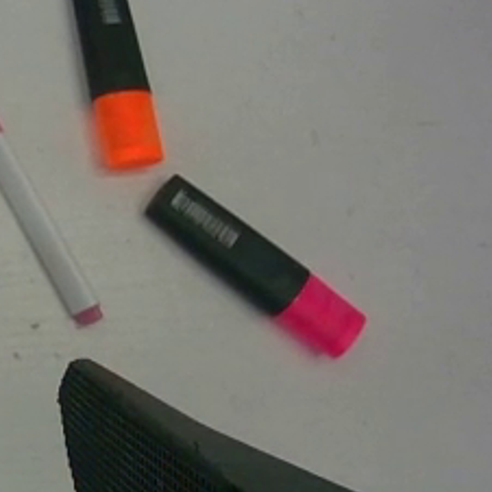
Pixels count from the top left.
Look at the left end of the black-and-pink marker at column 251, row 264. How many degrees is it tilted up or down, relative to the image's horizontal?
38° up
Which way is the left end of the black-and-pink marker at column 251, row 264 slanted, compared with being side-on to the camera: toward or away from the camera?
toward the camera
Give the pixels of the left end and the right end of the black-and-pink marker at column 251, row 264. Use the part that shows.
column 157, row 192 and column 353, row 343
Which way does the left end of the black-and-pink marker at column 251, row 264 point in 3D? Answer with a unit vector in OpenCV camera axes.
x=-0.75, y=-0.63, z=-0.22
